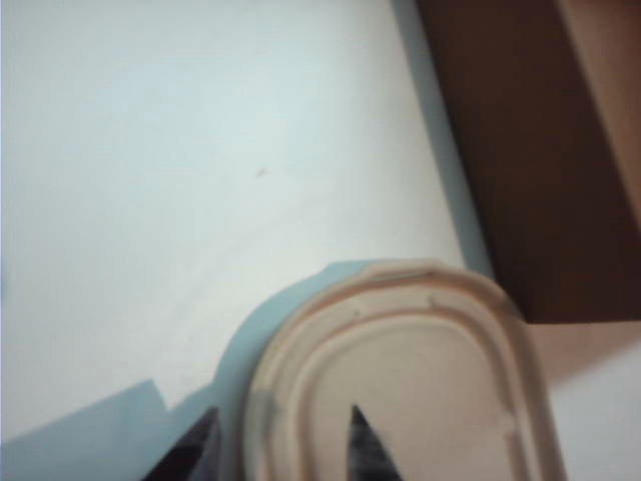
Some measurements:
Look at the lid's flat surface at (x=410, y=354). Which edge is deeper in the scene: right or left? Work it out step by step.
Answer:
Normal (right, down, forward): (0.44, -0.13, -0.89)
Result: The right edge
